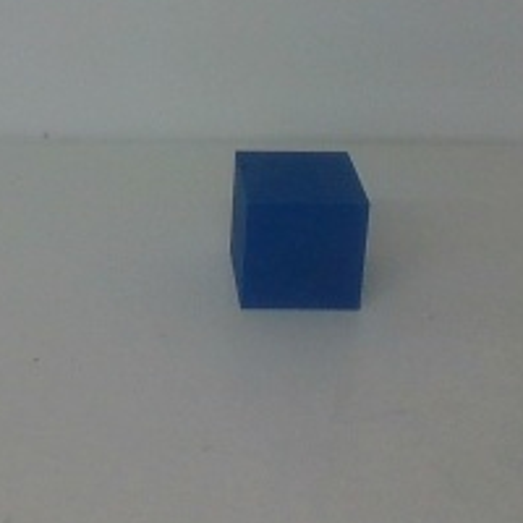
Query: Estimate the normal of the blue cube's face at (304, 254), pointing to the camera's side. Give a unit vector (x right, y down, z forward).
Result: (0.09, 0.55, -0.83)
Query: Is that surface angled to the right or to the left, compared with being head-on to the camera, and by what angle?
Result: 8° right
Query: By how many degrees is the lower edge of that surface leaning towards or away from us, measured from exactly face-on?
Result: 34° away
